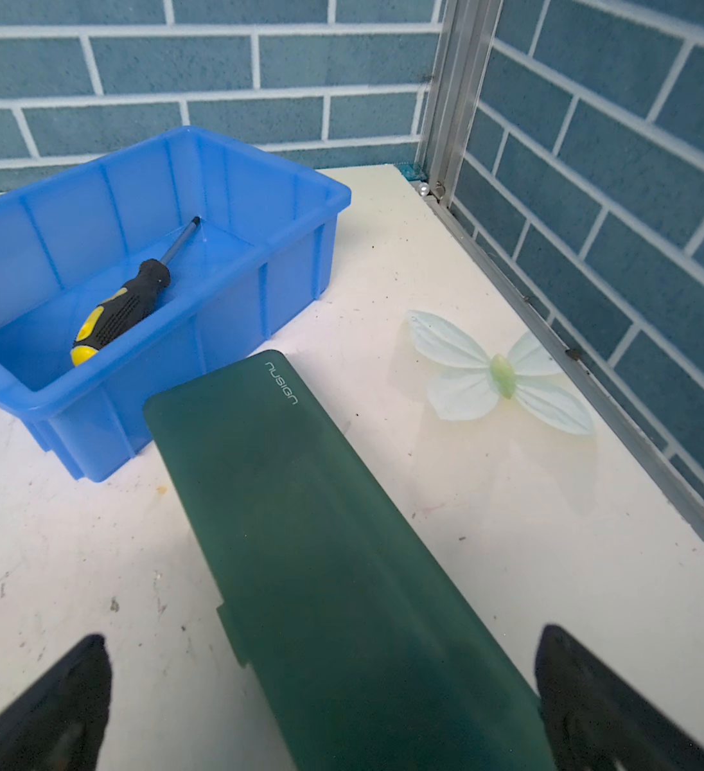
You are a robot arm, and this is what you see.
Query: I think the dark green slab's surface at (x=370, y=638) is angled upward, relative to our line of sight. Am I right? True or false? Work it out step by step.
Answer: Normal (right, down, forward): (0.14, -0.68, -0.71)
Result: True
